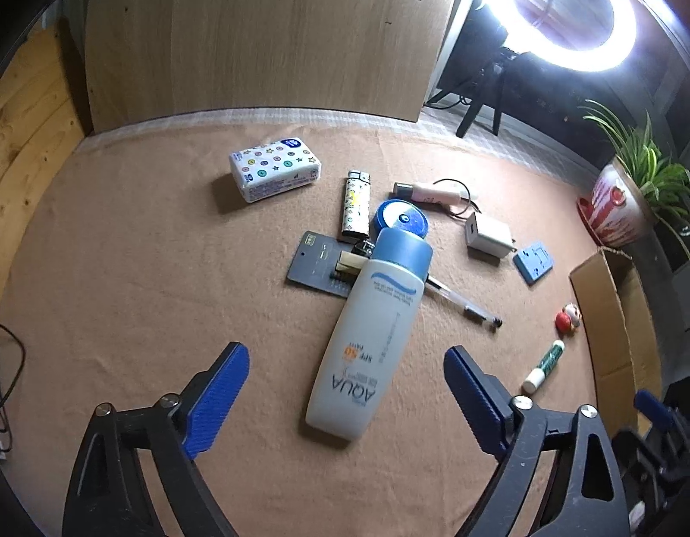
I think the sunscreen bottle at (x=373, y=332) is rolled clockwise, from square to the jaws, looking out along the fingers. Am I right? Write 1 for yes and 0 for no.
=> 1
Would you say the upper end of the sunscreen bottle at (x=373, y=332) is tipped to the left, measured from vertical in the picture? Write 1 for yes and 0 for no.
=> 0
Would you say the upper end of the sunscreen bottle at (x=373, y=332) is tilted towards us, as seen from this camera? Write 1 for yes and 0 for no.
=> 0
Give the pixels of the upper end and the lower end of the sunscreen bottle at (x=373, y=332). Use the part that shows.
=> (x=414, y=227) and (x=327, y=434)
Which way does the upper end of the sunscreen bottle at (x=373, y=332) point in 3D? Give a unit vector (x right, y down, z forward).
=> [0.40, -0.85, 0.34]
